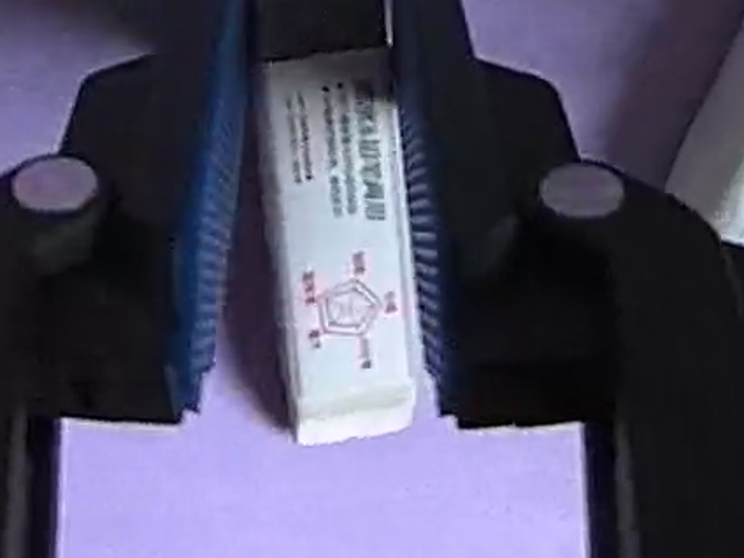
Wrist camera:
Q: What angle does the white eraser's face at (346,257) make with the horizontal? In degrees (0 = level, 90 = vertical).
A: 1°
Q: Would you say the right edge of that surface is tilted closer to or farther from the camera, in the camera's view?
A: farther
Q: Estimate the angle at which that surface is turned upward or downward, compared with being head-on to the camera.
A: down by 18°
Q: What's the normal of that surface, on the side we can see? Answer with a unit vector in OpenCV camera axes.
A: (0.20, 0.33, -0.92)
